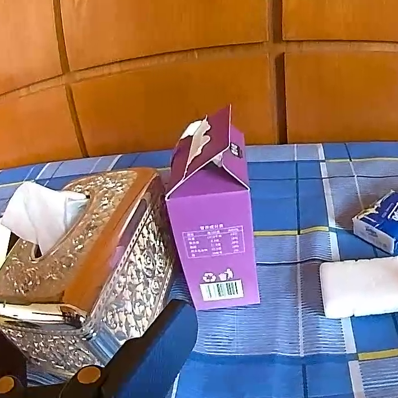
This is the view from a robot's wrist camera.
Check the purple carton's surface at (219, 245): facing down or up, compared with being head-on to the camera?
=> down
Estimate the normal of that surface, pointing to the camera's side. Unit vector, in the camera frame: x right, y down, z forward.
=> (-0.03, 0.53, -0.85)
